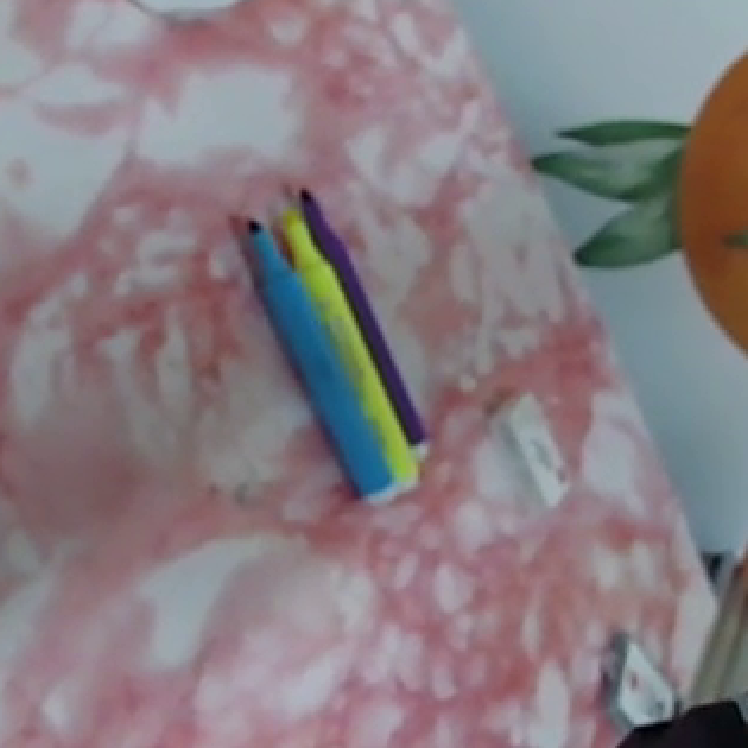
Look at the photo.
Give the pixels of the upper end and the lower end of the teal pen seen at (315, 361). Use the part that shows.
(250, 222) and (381, 499)
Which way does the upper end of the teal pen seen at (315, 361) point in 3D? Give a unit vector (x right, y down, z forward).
x=-0.42, y=-0.90, z=-0.10
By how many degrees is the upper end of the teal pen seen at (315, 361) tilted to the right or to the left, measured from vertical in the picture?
Left by 25°
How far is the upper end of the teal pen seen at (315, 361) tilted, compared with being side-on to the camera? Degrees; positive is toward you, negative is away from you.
4
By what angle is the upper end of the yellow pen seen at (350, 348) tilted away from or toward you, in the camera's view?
Toward by 2°
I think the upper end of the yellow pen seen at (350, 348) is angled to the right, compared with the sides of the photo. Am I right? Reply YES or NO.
NO
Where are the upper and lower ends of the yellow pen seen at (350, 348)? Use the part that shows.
(286, 212) and (415, 483)
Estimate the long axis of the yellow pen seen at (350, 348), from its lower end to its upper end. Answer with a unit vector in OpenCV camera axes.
x=-0.43, y=-0.90, z=-0.06
